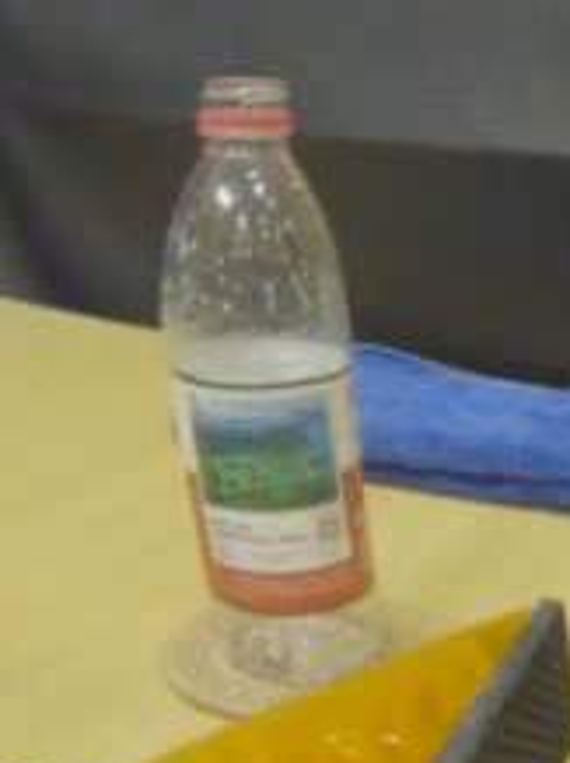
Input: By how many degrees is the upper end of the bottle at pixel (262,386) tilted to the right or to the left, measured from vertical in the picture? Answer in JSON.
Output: {"direction": "left", "degrees": 7}
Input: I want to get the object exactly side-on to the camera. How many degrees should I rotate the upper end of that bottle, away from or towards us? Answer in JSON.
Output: {"turn": "away", "degrees": 11}
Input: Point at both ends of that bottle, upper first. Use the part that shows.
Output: (245,78) and (321,689)
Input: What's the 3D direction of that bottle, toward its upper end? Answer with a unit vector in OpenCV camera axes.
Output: [-0.08, -0.98, -0.17]
